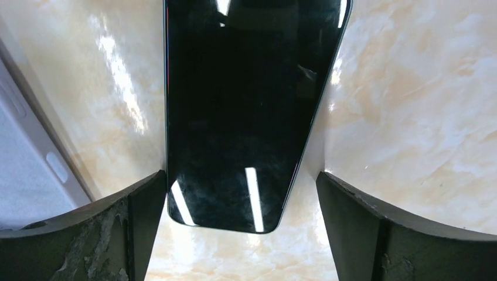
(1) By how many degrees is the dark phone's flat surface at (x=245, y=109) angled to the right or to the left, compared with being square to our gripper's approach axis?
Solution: 2 degrees to the left.
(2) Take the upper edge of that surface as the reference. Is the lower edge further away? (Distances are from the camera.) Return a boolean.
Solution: True
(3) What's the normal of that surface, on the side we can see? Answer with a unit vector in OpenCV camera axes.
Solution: [-0.02, 0.49, -0.87]
